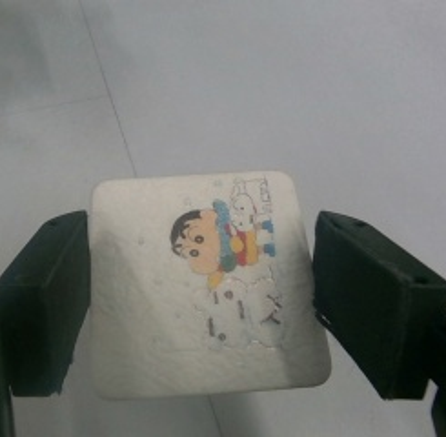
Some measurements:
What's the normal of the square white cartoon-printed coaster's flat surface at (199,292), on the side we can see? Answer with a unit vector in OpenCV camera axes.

(0.10, -0.37, -0.92)

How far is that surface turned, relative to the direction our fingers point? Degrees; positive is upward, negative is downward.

40

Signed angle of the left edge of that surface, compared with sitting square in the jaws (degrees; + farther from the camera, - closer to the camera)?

2

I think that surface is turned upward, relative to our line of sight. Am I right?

Yes

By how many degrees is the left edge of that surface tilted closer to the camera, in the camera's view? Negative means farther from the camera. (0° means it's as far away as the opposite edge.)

3

